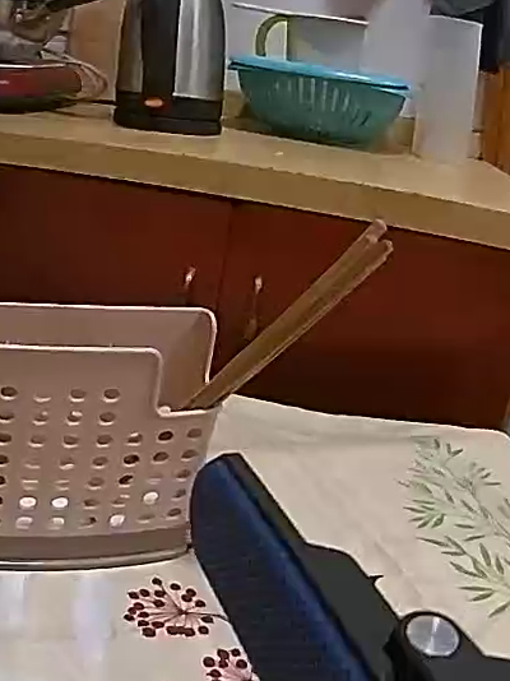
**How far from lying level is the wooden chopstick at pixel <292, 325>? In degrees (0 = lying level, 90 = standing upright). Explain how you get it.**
Ends: right <390, 232>; left <188, 413>
Axis, left to right (right, down, forward): x=0.69, y=-0.59, z=-0.42
Up: x=0.19, y=-0.92, z=-0.34
Result: 54 deg

